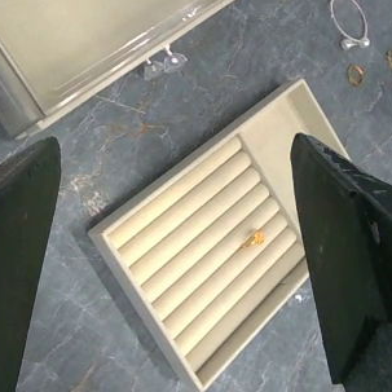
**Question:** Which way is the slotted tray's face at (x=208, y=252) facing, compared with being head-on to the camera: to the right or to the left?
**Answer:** To the right

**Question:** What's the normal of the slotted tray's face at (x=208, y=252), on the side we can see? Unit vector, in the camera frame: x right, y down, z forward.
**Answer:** (0.49, -0.04, -0.87)

